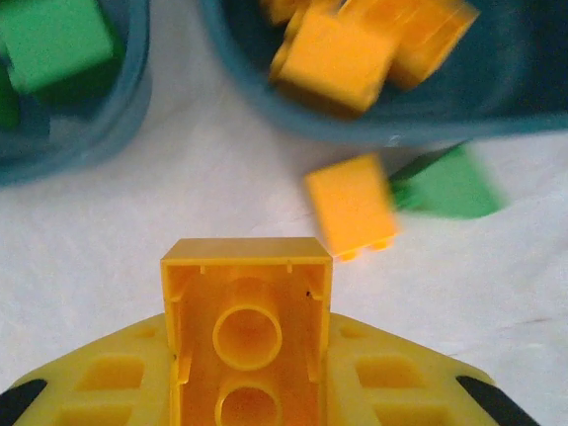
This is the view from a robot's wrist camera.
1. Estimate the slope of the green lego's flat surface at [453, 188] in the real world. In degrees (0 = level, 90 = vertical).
0 degrees
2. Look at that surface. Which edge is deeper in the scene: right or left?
right
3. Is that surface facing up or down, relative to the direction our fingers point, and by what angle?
28 degrees up
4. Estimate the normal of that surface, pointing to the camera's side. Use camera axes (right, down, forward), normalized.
[0.13, 0.02, -0.99]
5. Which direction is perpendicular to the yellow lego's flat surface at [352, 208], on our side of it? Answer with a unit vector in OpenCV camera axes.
[0.13, 0.01, -0.99]
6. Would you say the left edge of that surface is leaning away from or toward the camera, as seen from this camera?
toward
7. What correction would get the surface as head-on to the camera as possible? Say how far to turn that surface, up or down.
0 degrees
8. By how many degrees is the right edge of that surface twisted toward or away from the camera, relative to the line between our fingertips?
2 degrees away
